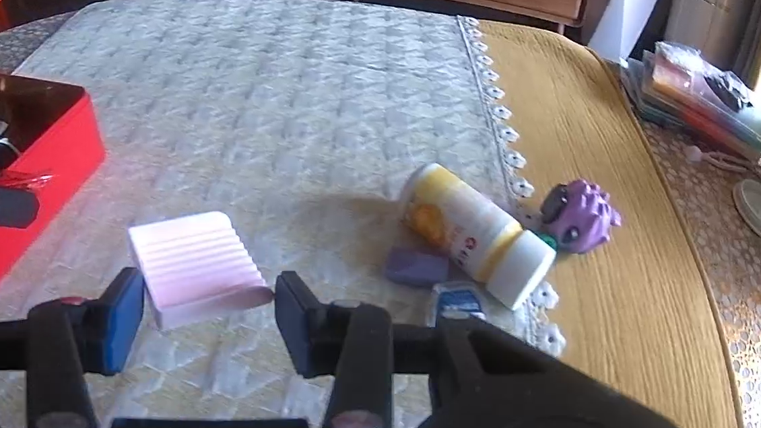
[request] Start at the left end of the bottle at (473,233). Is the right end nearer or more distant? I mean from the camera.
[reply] nearer
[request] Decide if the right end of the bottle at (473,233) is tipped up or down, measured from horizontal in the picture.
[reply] down
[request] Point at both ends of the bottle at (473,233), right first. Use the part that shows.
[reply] (539,286) and (406,182)
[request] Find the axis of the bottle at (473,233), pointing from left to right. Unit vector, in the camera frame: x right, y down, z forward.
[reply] (0.71, 0.57, -0.42)
